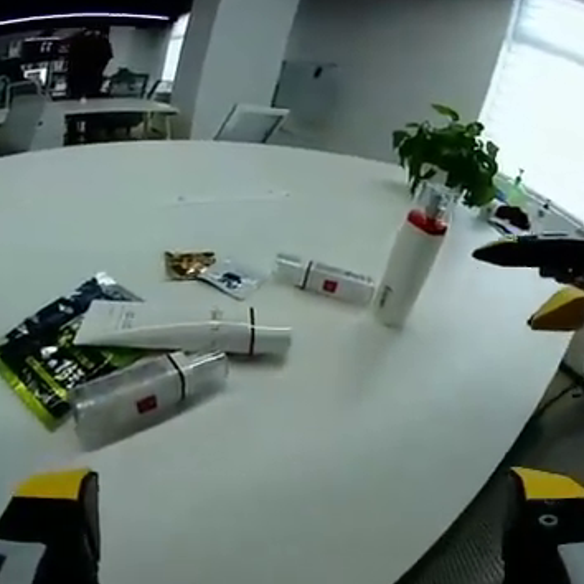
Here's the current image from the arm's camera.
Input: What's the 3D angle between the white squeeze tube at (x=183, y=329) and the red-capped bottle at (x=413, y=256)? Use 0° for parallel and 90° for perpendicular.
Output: 85 deg.
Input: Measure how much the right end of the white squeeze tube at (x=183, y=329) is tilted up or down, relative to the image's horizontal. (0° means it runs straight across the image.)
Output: Down by 4 deg.
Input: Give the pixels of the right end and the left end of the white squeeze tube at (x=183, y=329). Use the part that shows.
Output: (x=291, y=335) and (x=76, y=320)
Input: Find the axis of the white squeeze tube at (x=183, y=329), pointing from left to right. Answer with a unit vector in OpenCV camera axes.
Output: (0.98, 0.08, 0.16)
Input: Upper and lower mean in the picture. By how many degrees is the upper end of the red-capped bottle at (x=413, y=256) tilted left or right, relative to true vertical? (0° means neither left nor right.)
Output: Left by 1 deg.
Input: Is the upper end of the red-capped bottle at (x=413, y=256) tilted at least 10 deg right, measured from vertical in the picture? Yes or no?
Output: Yes.
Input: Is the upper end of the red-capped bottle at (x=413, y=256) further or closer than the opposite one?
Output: Closer.
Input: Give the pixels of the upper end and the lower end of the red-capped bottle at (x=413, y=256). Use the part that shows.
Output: (x=440, y=187) and (x=383, y=324)
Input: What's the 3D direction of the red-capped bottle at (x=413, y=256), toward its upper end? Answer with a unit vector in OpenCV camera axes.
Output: (0.24, -0.85, -0.47)
